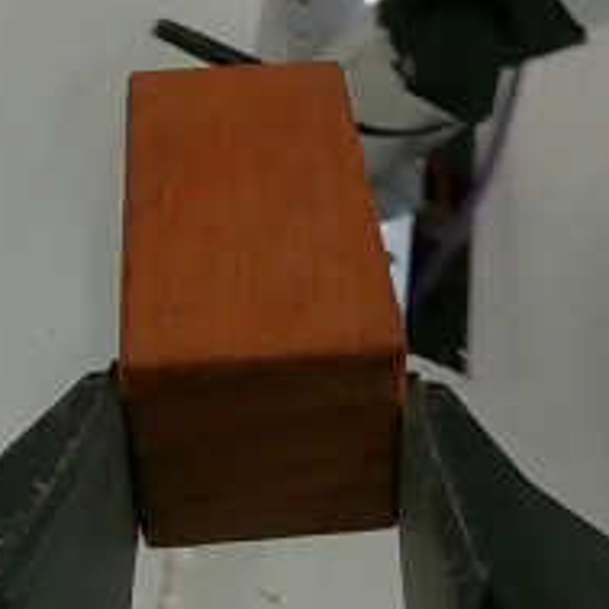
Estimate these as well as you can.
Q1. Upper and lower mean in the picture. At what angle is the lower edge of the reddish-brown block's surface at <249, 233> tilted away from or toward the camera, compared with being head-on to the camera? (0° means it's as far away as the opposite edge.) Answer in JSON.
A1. {"direction": "toward", "degrees": 52}

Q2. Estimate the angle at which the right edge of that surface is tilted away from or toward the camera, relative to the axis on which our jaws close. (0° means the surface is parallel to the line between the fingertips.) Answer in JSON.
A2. {"direction": "toward", "degrees": 1}

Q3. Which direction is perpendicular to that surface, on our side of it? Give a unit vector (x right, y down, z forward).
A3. [-0.04, -0.75, -0.66]

